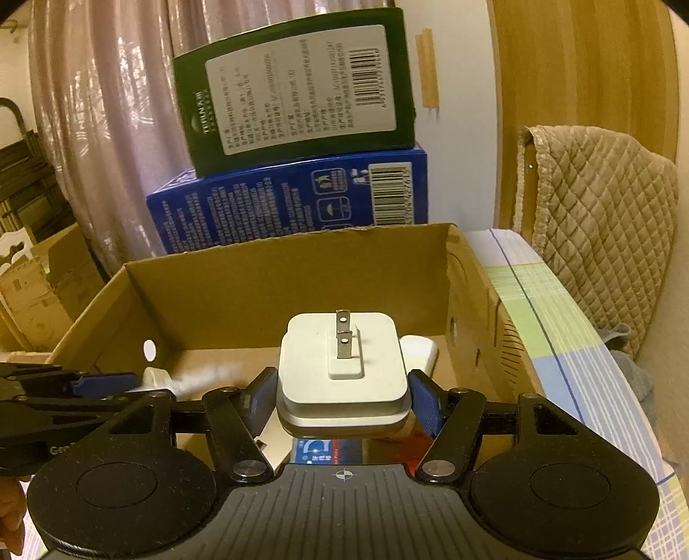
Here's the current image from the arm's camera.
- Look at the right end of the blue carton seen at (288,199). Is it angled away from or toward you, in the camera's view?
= Toward me
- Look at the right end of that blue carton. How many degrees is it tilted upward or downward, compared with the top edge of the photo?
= 9 degrees upward
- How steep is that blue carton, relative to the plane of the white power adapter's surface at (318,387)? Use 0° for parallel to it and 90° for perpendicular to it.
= 9 degrees
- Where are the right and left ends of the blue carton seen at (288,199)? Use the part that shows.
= (429,184) and (150,229)
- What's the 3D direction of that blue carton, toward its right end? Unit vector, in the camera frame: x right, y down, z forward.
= [0.99, -0.08, -0.15]
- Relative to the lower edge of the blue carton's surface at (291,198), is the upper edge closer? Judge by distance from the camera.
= Yes
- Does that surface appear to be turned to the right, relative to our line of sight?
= No
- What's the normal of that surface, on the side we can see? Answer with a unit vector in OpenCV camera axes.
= [-0.08, 0.55, -0.83]
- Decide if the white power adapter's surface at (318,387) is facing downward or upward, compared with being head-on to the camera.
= Upward
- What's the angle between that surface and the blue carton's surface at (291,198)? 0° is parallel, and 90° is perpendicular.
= 87 degrees
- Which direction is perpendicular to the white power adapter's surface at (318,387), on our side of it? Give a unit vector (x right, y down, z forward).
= [0.01, -0.80, -0.60]
